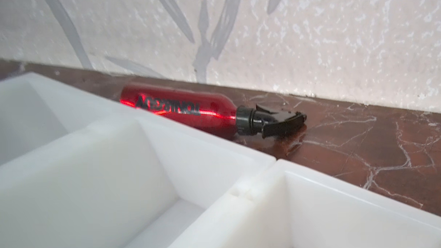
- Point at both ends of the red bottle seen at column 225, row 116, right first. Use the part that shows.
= column 304, row 130 and column 120, row 98
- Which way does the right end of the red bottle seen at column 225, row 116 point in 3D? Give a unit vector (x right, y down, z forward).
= [0.94, 0.09, -0.32]
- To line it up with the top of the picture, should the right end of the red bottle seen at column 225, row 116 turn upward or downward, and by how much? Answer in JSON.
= {"turn": "up", "degrees": 10}
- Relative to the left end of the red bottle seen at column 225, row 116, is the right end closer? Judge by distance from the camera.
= yes
